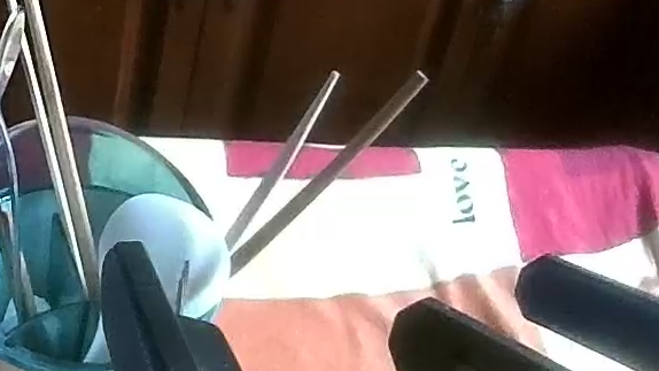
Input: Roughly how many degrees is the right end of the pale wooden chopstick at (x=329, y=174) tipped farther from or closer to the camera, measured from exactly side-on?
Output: 7 degrees closer to the camera
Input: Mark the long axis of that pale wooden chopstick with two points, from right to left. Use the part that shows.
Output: (x=424, y=74) and (x=228, y=269)
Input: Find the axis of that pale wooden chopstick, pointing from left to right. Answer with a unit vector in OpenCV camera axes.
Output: x=0.72, y=-0.68, z=-0.12
